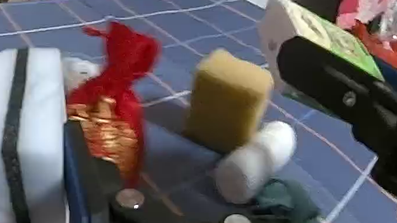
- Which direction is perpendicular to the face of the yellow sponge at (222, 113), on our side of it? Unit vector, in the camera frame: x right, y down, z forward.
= (-0.34, 0.49, -0.80)
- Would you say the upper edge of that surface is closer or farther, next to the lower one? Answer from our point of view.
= Closer.
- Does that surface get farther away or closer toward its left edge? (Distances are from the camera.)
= Farther away.
